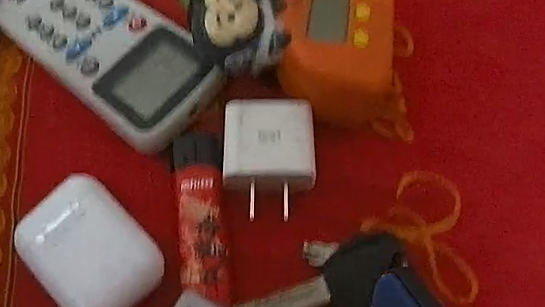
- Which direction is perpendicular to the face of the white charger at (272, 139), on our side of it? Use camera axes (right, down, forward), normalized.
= x=0.04, y=-0.38, z=-0.92
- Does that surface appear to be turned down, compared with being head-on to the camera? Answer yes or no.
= No
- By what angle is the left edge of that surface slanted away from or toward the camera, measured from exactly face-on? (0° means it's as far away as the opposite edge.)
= 3° toward
